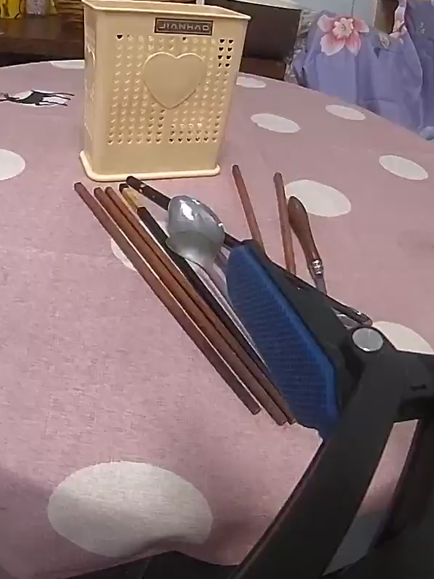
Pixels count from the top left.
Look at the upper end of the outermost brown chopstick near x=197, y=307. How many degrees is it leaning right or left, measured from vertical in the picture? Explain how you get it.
Ends: upper x=105, y=190; lower x=287, y=422
Result: left by 38°
